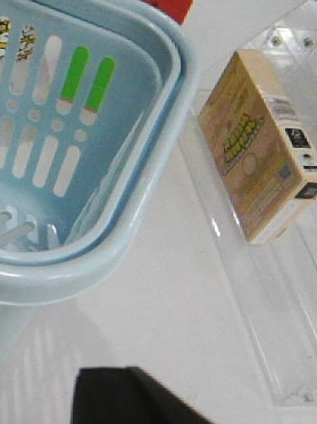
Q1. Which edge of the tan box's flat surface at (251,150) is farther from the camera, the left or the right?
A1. the left edge

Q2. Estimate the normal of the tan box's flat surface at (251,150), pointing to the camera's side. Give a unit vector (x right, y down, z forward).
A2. (-0.90, -0.02, -0.43)

